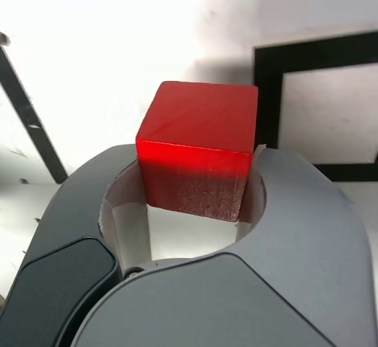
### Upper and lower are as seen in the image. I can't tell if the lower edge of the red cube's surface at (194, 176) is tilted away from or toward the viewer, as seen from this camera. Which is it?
away

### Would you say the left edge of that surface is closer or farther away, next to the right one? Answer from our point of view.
farther away

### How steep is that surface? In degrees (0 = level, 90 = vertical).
3 deg

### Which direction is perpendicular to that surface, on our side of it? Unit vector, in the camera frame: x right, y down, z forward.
[-0.18, 0.63, -0.76]

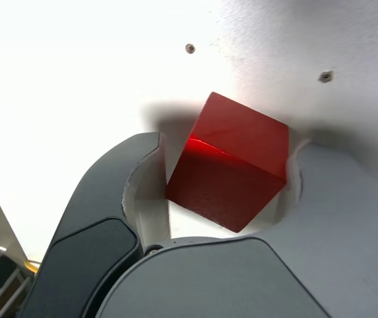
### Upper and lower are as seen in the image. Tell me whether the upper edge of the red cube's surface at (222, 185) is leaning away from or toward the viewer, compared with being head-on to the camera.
toward

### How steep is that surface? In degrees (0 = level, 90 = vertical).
5 deg

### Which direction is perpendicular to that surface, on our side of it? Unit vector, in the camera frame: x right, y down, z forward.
[-0.25, 0.52, -0.82]

